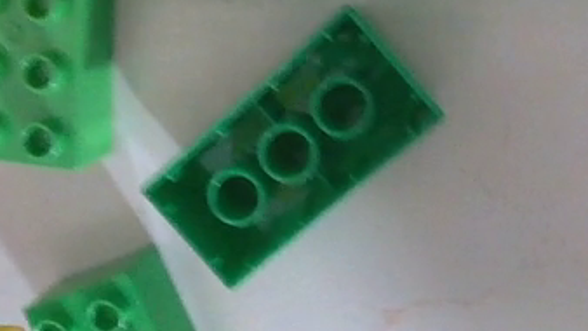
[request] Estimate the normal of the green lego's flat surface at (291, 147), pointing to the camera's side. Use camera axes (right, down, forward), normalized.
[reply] [-0.21, 0.18, -0.96]
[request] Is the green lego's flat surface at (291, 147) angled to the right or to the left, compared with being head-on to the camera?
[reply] To the left
